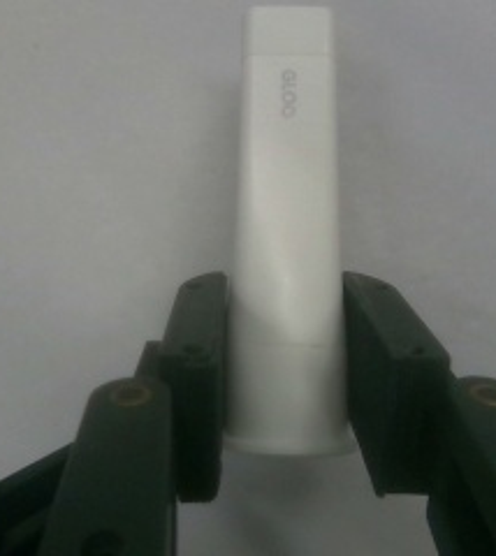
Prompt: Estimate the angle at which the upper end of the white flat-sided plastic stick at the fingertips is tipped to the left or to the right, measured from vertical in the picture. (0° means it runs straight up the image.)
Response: To the right by 1°

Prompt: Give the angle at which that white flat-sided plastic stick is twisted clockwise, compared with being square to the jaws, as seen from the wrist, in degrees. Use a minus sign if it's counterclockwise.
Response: 2

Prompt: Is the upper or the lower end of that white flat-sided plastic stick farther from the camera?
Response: The upper end

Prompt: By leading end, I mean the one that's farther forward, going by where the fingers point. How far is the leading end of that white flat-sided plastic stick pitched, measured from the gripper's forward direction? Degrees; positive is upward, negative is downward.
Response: 61

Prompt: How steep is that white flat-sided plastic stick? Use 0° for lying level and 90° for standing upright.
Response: 2°

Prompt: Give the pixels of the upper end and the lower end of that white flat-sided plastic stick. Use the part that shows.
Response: column 290, row 6 and column 286, row 453

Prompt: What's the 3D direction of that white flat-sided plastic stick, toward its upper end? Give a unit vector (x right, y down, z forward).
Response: x=0.02, y=-0.98, z=0.19

